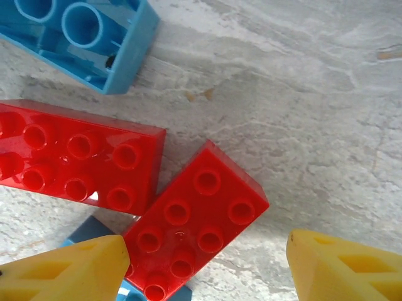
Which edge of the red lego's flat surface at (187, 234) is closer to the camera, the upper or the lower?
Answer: The upper edge
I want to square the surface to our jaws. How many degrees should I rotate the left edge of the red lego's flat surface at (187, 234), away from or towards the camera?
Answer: Turn it towards the camera by 4 deg
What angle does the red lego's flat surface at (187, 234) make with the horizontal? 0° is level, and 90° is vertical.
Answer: 1 deg
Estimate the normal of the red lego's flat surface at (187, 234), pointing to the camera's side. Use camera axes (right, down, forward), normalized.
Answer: (-0.07, 0.25, -0.97)
